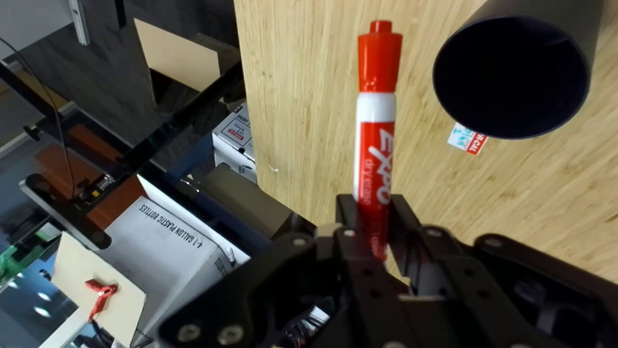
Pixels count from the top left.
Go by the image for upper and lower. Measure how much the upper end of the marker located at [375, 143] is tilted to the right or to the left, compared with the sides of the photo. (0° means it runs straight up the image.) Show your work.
Ends: upper [379, 20]; lower [371, 259]
Result: right by 2°

